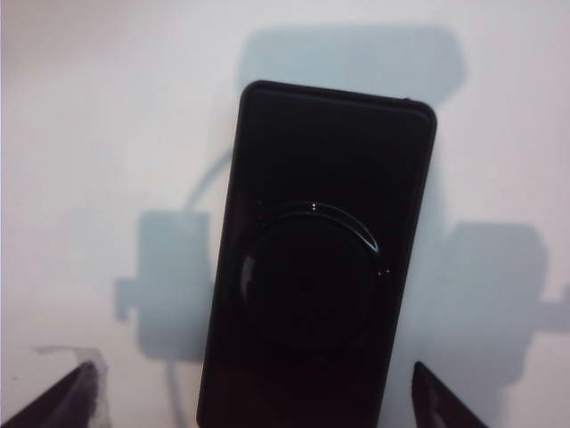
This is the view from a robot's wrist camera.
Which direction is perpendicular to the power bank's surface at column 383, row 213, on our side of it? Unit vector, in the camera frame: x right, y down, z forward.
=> (-0.12, 0.12, -0.99)
